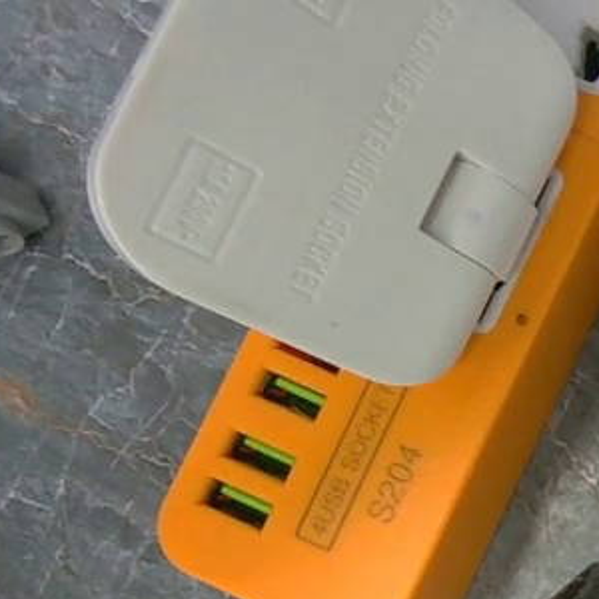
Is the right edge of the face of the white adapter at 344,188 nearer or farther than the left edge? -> Farther.
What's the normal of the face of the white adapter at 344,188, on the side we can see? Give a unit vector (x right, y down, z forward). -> x=0.19, y=0.13, z=-0.97
